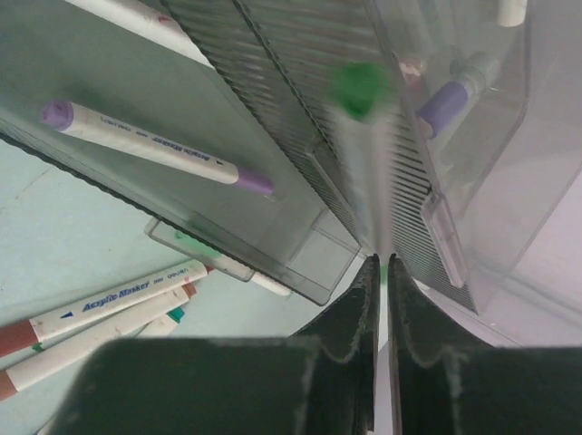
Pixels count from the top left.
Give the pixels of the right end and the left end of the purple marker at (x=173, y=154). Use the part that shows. (x=273, y=189) and (x=43, y=109)
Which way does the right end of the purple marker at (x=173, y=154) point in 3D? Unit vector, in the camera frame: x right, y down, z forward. [0.69, 0.20, 0.70]
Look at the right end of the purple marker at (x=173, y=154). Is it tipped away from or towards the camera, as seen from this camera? Away
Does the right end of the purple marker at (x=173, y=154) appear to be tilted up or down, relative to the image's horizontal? Down
